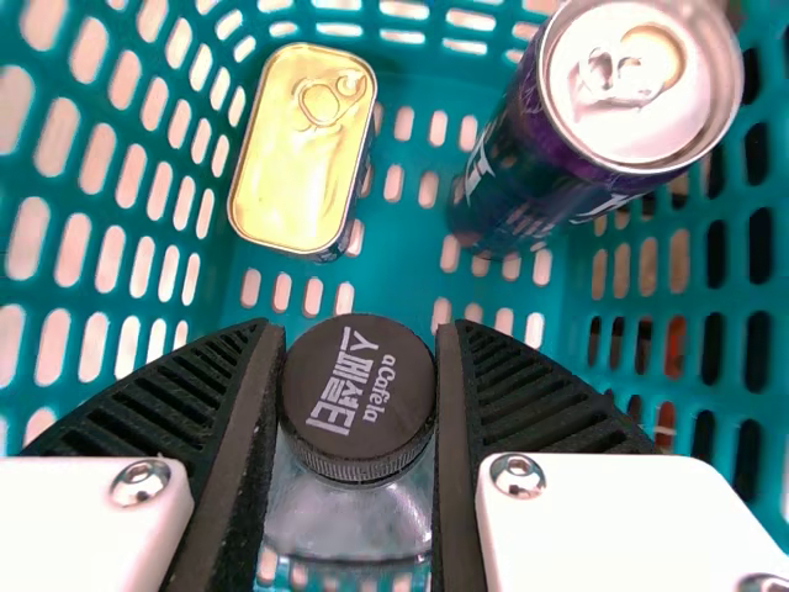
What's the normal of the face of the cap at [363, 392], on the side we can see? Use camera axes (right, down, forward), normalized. (-0.02, -0.57, -0.82)
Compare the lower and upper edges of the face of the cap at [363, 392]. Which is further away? upper
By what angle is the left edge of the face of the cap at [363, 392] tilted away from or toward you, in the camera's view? 4° away
